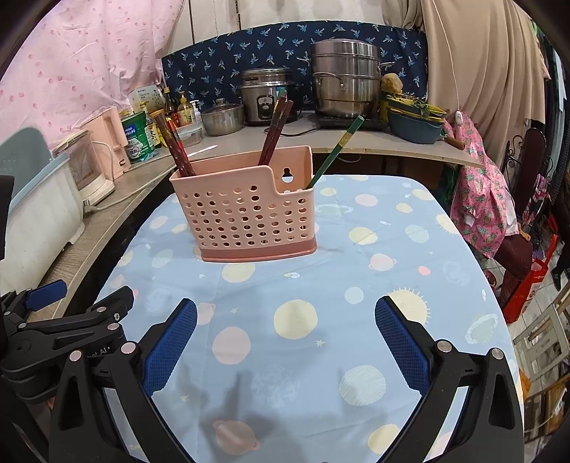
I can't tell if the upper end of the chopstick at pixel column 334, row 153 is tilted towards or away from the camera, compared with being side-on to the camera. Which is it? towards
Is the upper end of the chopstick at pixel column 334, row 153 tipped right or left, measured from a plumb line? right
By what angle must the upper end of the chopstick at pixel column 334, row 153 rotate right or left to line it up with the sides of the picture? turn it 37 degrees left
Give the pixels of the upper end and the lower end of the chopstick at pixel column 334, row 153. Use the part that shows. column 362, row 116 and column 307, row 190
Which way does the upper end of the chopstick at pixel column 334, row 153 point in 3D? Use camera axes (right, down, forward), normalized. x=0.38, y=-0.49, z=-0.78
